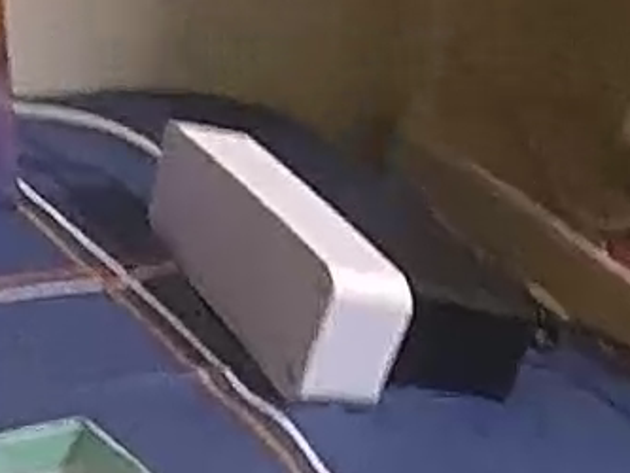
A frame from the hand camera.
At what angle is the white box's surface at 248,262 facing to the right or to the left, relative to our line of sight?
to the left by 59°
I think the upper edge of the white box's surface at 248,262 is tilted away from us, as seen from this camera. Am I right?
yes
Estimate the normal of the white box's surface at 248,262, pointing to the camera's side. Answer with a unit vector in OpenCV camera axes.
[-0.82, -0.11, -0.56]
